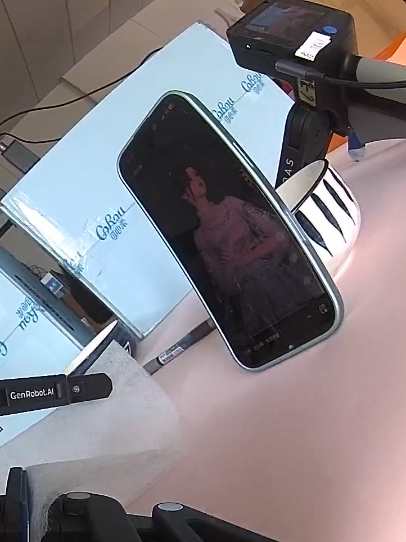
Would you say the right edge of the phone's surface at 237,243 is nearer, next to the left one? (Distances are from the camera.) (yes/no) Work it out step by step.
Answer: Normal (right, down, forward): x=-0.54, y=0.18, z=-0.82
Result: Yes
